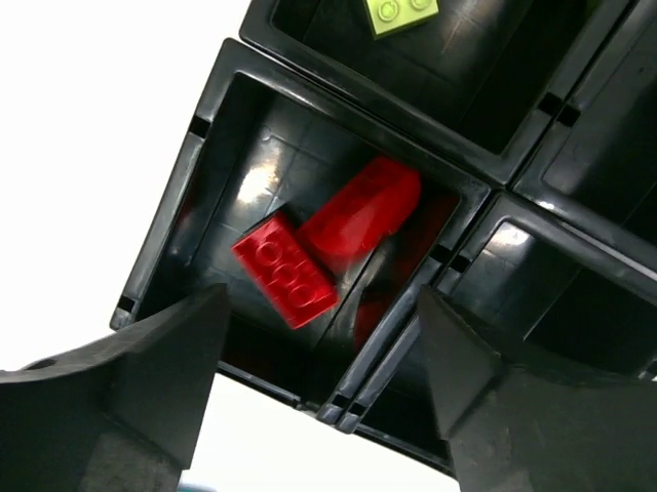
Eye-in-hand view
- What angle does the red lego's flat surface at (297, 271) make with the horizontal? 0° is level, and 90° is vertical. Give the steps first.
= Normal (right, down, forward): (-0.10, 0.35, -0.93)
Up: (-0.05, 0.32, -0.95)
Result: 3 deg
